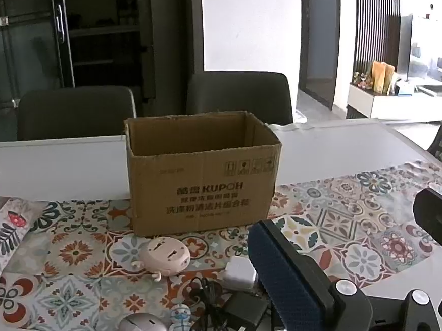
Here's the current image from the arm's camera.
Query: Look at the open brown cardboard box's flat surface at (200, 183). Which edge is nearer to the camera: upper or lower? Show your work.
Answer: Normal (right, down, forward): (0.28, 0.50, -0.82)
Result: Upper
